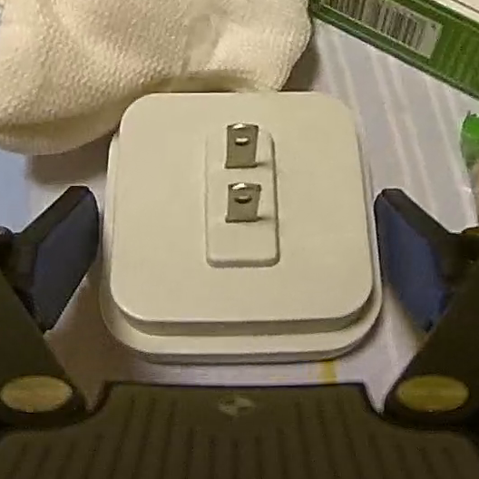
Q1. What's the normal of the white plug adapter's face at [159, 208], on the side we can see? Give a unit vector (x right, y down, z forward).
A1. x=-0.02, y=-0.30, z=-0.95

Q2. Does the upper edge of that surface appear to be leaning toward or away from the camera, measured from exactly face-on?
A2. Away from the camera

